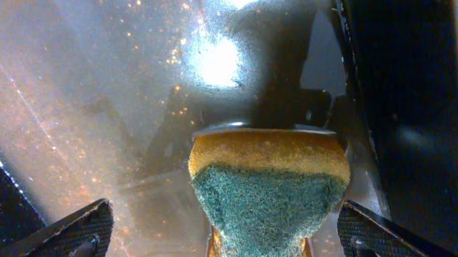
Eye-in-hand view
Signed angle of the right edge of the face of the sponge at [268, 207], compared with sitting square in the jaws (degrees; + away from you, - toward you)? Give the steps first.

Normal (right, down, forward): x=-0.08, y=0.34, z=-0.94
Line between the fingertips: x=1.00, y=0.01, z=0.01
Result: -5

